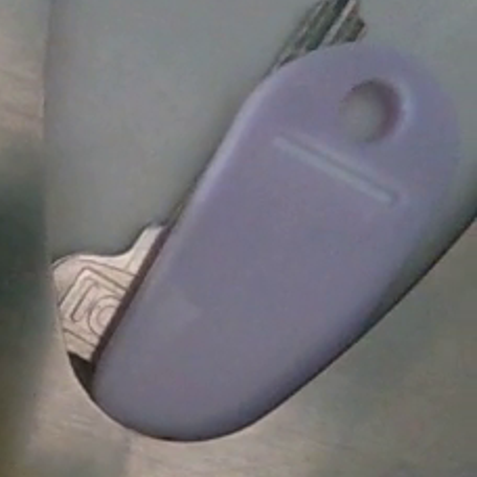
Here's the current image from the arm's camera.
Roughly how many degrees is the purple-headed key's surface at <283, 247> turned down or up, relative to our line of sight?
1° up
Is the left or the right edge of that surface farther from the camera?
Right
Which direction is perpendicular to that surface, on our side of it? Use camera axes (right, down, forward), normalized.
(0.29, -0.03, -0.96)
